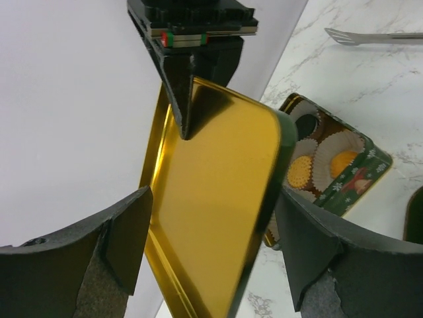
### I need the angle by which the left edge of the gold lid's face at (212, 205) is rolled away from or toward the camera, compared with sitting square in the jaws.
60 degrees away

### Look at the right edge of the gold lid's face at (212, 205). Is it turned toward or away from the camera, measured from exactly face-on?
Toward

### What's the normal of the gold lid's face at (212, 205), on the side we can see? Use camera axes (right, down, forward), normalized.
[-0.88, -0.08, -0.48]

